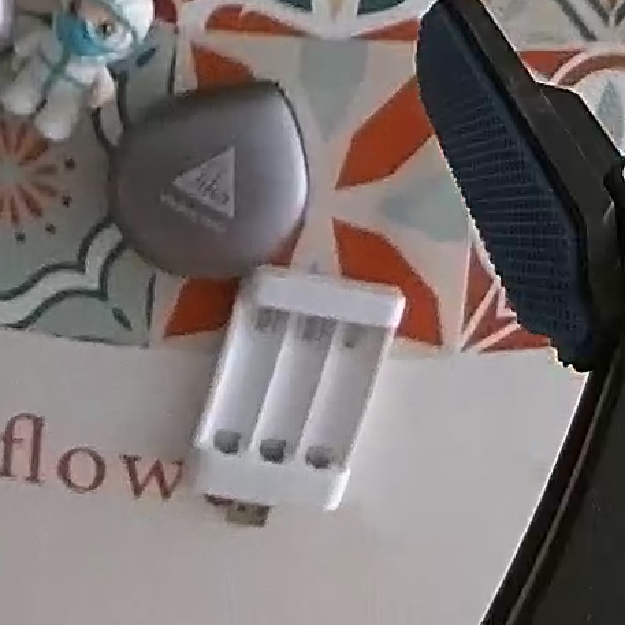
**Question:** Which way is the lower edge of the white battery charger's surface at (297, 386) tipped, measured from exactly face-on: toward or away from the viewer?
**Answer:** Away from the viewer.

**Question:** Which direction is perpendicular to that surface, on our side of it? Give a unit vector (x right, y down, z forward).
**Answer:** [0.02, 0.31, -0.95]

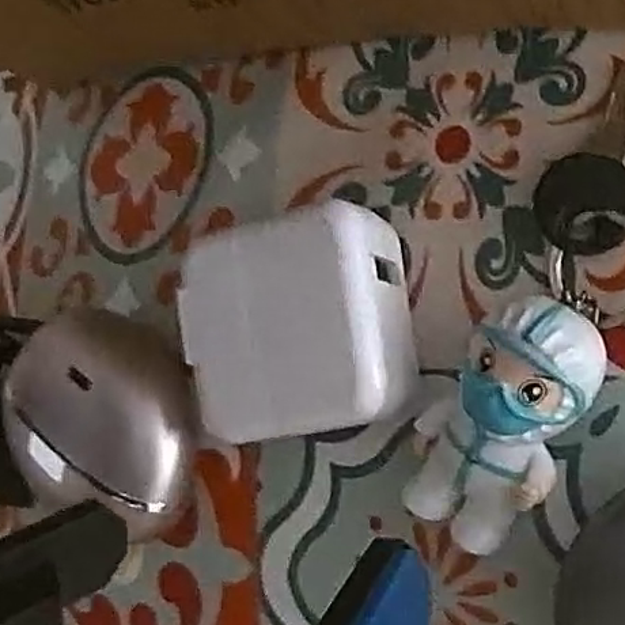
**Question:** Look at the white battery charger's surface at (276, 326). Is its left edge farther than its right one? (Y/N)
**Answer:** Y

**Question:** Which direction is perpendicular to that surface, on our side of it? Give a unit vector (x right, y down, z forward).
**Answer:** [-0.44, -0.03, -0.90]

